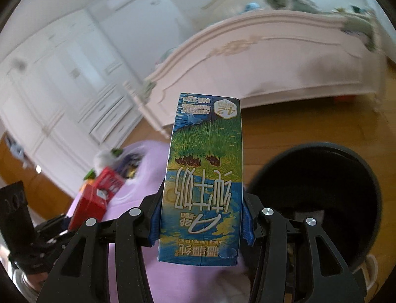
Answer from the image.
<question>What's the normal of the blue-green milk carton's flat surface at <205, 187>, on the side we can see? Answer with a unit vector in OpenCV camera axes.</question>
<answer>(0.02, -0.31, -0.95)</answer>
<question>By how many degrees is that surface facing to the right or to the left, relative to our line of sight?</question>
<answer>4 degrees right</answer>
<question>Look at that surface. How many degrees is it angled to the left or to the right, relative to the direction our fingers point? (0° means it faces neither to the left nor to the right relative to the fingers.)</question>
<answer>2 degrees right</answer>
